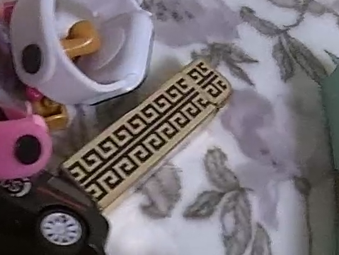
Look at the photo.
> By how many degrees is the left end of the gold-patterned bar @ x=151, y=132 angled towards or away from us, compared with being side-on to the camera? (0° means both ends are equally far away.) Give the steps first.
Ends: left x=80, y=191; right x=221, y=73
Axis, right to left (right, down, forward): (-0.63, 0.53, -0.58)
Result: Towards by 35°.
